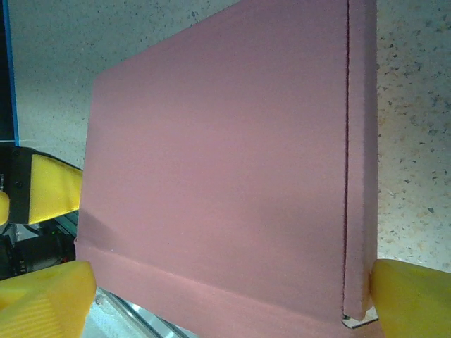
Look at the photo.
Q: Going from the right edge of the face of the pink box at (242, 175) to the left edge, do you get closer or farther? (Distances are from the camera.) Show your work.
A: Normal (right, down, forward): x=-0.63, y=-0.11, z=-0.77
Result: Farther
